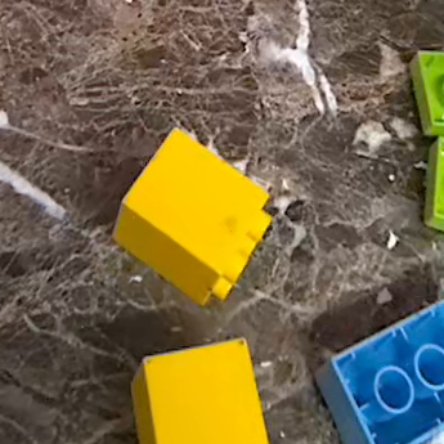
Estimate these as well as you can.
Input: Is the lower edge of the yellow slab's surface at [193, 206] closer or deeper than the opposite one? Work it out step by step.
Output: Normal (right, down, forward): (0.20, -0.34, -0.92)
Result: Closer
